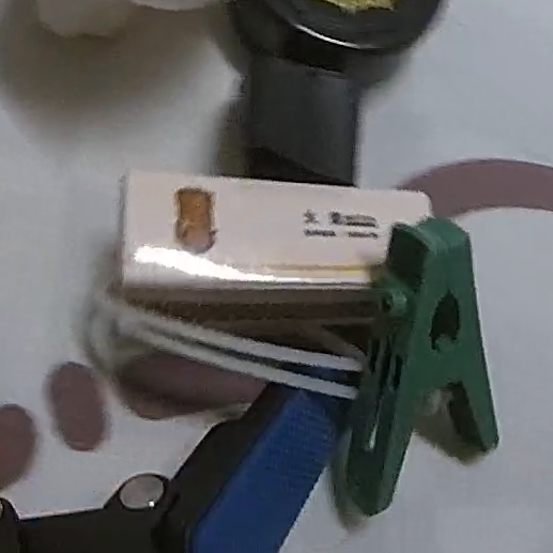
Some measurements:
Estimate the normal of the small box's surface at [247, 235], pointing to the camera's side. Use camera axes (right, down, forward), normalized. [0.10, -0.27, -0.96]
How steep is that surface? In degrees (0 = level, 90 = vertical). 4 degrees
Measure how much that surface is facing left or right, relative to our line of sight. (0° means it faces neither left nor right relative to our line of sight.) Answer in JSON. {"direction": "right", "degrees": 4}
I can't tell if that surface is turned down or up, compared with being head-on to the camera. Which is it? Up
